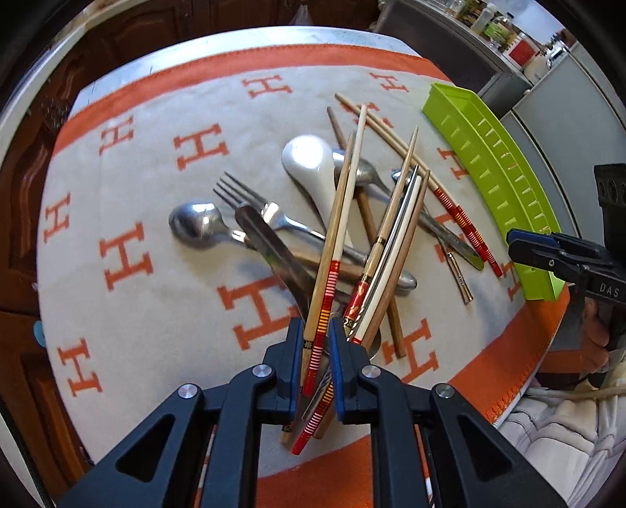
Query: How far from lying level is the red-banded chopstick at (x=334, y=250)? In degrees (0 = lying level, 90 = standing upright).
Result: 4°.
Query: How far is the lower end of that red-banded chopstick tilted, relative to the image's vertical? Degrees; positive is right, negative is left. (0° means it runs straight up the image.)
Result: -12
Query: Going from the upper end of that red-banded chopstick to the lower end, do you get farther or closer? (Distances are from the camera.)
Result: Closer.
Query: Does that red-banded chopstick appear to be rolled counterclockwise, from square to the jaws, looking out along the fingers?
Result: No.
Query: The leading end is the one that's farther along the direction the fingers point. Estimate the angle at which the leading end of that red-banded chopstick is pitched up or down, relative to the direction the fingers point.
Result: 63° up.
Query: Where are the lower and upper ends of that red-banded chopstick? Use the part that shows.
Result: (x=302, y=395) and (x=361, y=105)
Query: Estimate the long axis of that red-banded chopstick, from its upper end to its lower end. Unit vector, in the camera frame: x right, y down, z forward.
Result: x=-0.21, y=0.95, z=-0.24
